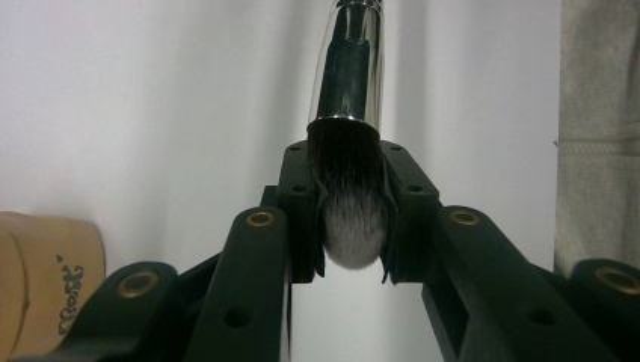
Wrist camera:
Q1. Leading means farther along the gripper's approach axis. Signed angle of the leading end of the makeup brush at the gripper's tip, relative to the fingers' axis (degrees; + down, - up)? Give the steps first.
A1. Ends: upper (x=343, y=0); lower (x=353, y=269)
Axis, lower to upper (right, down, forward): (-0.02, -0.99, 0.14)
Fingers: (0.00, -0.30, 0.95)
Result: -64

